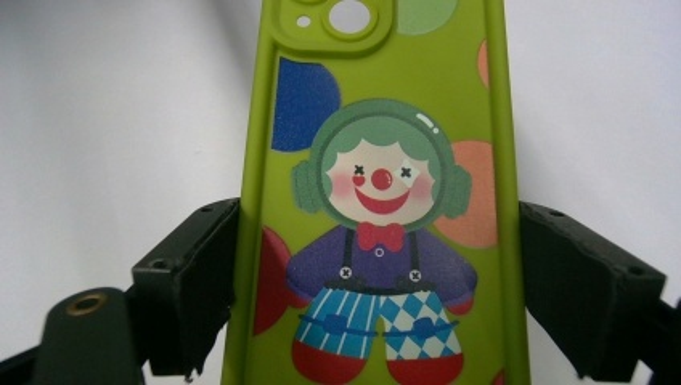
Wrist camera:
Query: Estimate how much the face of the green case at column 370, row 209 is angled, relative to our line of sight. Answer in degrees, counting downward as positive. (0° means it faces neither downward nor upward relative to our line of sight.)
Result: -9
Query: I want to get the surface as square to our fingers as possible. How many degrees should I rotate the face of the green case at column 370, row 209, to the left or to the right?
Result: Turn it 3 degrees to the right
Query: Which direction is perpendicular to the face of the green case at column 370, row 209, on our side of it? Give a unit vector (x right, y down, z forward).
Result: (-0.03, -0.21, -0.98)
